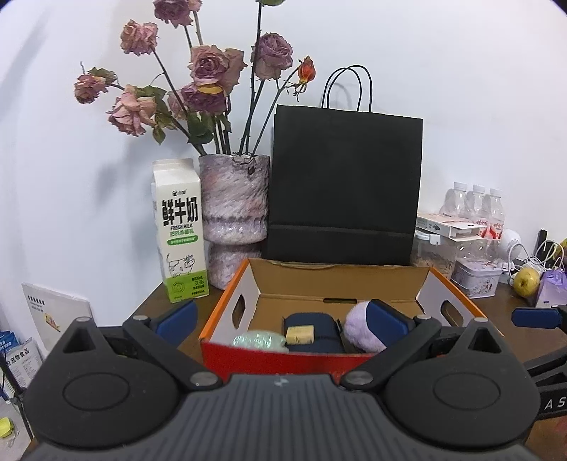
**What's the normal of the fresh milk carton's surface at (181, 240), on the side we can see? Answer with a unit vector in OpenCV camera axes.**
x=0.55, y=0.21, z=-0.81

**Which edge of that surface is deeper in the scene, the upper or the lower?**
The lower edge.

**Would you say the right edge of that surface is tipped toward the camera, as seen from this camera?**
Nope.

